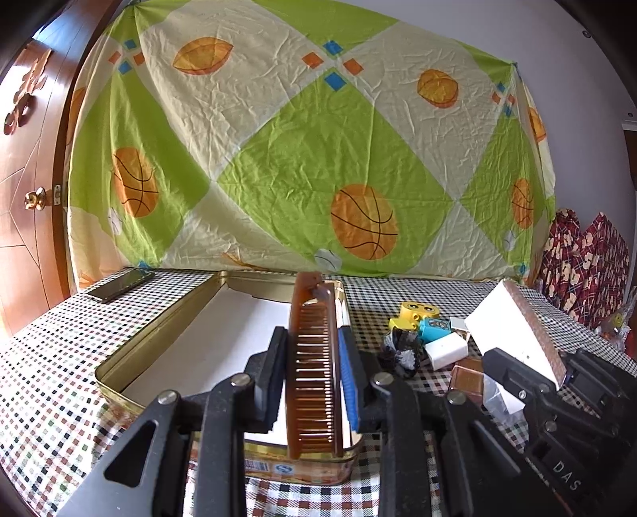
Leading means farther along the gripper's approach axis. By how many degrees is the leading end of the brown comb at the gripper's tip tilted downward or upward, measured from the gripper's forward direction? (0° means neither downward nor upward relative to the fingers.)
Up by 36 degrees
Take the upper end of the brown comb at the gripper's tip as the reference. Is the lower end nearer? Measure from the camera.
Yes
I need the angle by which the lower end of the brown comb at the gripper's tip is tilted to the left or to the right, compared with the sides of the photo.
Left by 1 degree
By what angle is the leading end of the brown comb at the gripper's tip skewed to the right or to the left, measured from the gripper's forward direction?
Right by 1 degree
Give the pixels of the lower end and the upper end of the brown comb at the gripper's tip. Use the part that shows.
<311, 459> and <313, 272>
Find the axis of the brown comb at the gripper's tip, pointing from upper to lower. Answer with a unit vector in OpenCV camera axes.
[0.01, 0.75, -0.66]
